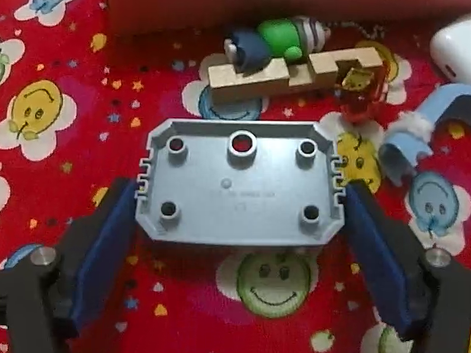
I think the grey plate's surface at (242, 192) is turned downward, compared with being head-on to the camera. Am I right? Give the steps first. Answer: Normal (right, down, forward): x=-0.02, y=-0.35, z=-0.94
Result: No
